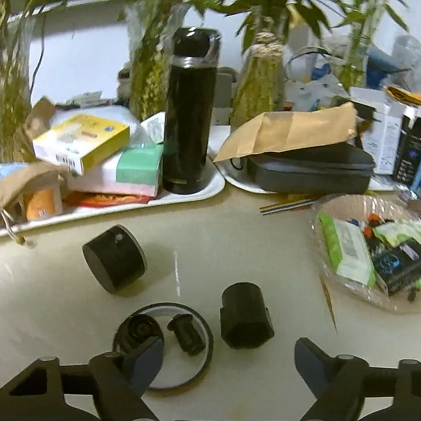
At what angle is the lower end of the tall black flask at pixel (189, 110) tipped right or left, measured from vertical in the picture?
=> left by 5°
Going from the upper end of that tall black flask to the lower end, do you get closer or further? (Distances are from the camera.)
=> further
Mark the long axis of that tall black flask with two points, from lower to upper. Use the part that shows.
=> (183, 194) and (199, 27)
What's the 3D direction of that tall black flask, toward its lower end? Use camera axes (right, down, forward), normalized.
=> [-0.09, 0.82, 0.56]
